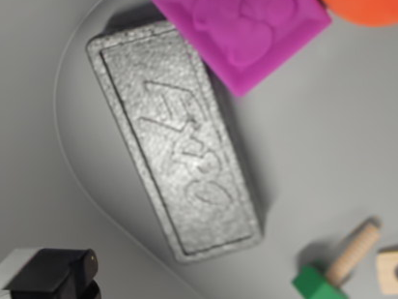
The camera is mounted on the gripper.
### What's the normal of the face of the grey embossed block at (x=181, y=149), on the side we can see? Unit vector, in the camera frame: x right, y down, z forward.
[-0.14, 0.35, -0.93]

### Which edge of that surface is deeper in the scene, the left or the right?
the left edge

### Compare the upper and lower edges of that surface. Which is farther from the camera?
the lower edge

